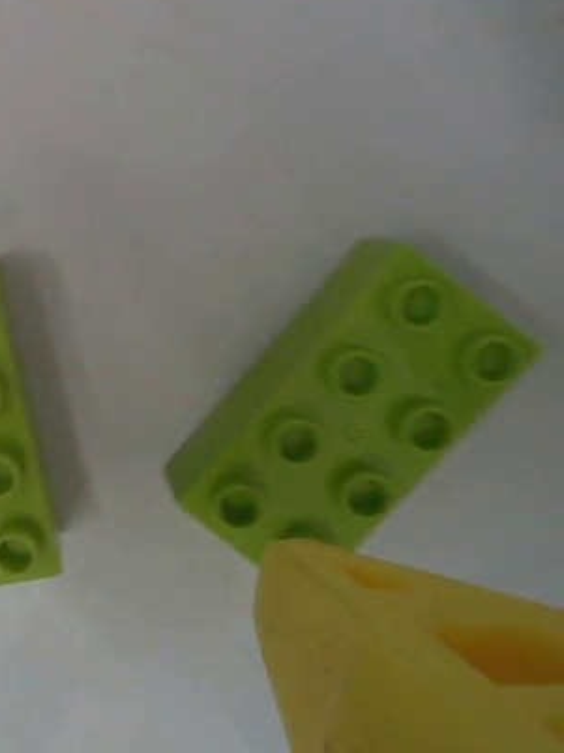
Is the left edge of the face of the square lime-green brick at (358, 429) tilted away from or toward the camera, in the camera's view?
toward

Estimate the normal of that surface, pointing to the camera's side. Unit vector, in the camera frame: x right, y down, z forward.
[0.29, 0.21, -0.93]

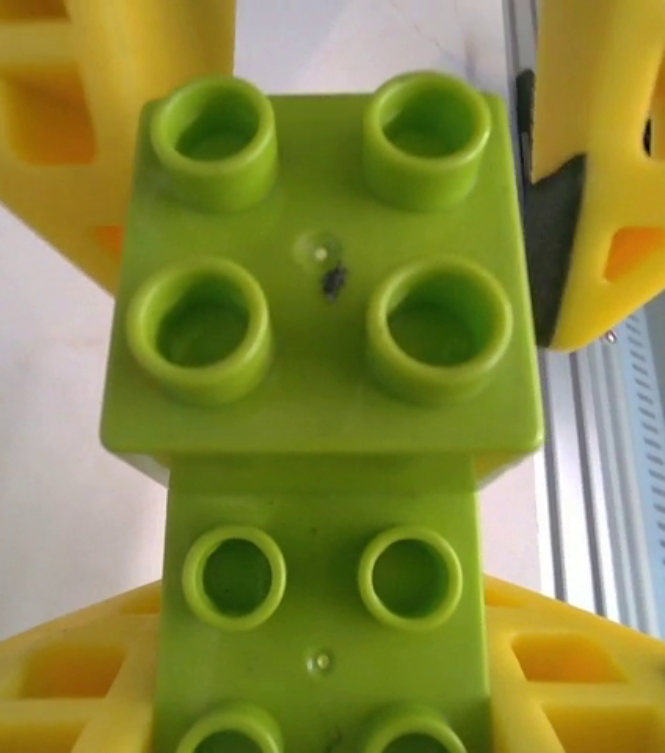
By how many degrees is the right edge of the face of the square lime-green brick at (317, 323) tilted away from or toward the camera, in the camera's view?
2° toward

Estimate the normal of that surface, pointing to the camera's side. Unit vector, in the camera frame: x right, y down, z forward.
[0.00, -0.29, -0.96]

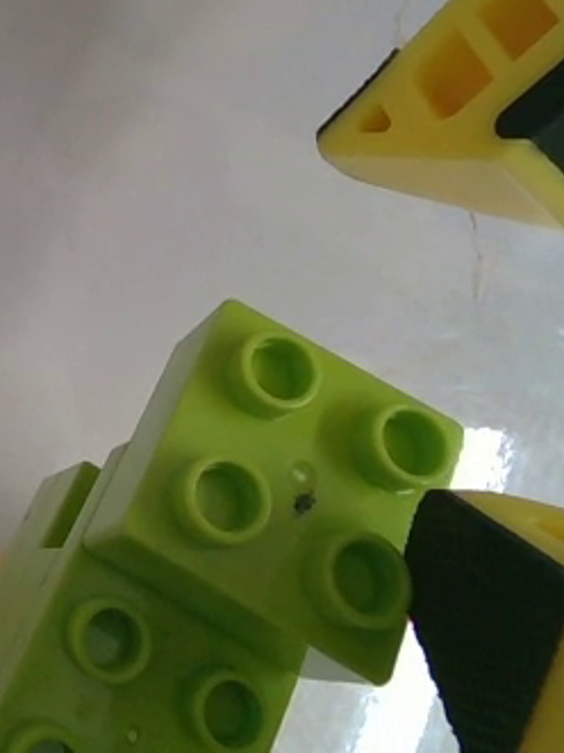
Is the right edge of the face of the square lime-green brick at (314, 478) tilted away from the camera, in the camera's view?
yes

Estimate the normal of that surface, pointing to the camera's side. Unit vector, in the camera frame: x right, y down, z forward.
[0.37, -0.21, -0.90]

